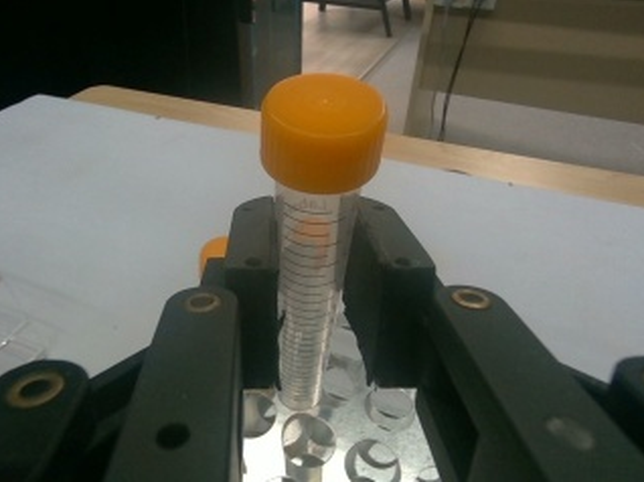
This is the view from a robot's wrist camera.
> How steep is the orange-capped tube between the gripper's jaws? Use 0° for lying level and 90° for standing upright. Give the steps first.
Ends: lower (x=296, y=410); upper (x=331, y=74)
Axis, upper to lower (right, down, forward): x=-0.08, y=0.67, z=0.74
Up: x=0.05, y=-0.77, z=-0.64
Result: 81°
